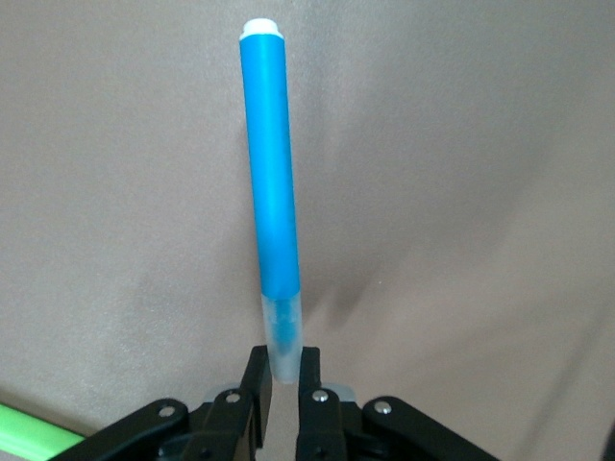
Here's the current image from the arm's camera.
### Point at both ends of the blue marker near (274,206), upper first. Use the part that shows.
(260,18) and (287,383)

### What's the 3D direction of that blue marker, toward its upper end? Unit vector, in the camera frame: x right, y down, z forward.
[-0.05, -0.97, -0.26]

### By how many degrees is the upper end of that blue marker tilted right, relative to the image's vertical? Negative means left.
-4

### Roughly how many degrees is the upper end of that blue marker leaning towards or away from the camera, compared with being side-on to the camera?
14° towards the camera.

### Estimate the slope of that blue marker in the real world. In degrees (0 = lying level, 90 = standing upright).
8°.

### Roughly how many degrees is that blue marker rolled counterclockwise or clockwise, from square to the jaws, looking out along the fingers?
2° counterclockwise.

